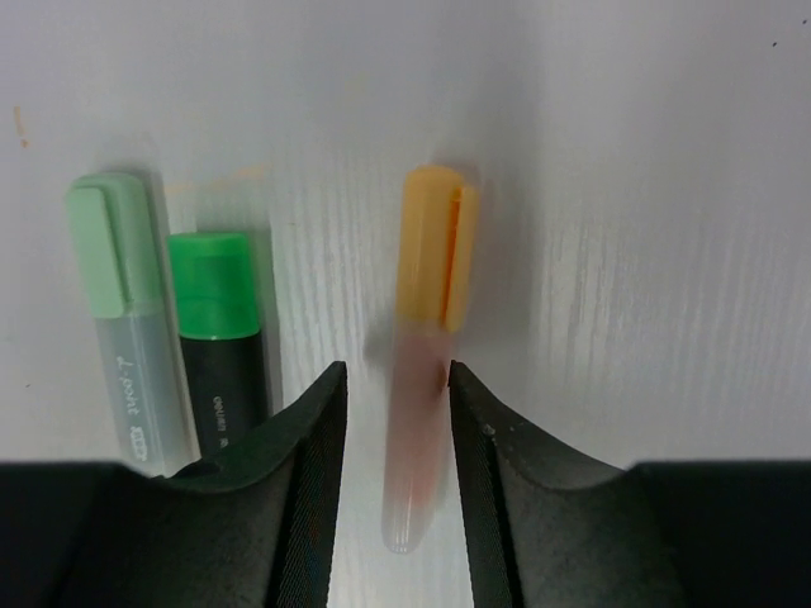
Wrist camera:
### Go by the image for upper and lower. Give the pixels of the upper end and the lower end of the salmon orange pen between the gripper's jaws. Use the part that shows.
(x=444, y=166) and (x=403, y=552)

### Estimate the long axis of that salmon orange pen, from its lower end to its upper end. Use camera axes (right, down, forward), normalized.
(0.08, -0.94, -0.34)

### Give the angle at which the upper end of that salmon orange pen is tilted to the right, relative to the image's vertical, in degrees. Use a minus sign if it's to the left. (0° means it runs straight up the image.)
6

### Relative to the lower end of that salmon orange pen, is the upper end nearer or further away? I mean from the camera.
Nearer

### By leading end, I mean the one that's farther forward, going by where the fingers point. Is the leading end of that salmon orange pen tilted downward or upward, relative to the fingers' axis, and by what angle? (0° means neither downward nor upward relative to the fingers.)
61 degrees upward

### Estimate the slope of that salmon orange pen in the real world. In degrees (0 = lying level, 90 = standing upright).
6 degrees

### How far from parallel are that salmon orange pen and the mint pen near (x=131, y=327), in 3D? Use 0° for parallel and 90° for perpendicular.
9 degrees

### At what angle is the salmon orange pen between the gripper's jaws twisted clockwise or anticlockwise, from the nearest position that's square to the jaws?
6 degrees clockwise

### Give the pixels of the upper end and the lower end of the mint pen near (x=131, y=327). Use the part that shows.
(x=102, y=173) and (x=161, y=477)

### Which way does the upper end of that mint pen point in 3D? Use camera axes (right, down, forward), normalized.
(-0.04, -0.97, -0.25)

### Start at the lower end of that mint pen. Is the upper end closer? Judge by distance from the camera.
Yes

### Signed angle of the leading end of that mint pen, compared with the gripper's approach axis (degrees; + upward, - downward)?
55

